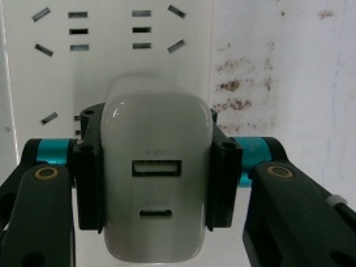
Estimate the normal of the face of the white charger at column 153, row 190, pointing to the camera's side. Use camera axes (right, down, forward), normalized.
[0.21, 0.30, -0.93]
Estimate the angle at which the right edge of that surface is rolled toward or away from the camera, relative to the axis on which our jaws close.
0 degrees
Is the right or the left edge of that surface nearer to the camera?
the left edge
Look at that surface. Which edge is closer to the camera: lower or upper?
the upper edge
